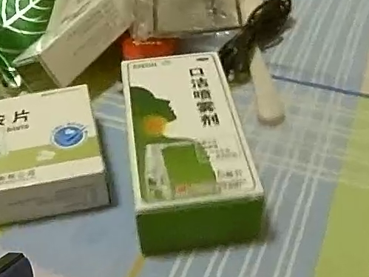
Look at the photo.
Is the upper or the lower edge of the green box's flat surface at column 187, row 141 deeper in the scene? The upper edge.
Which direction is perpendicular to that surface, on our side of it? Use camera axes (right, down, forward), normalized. x=-0.04, y=-0.74, z=-0.67
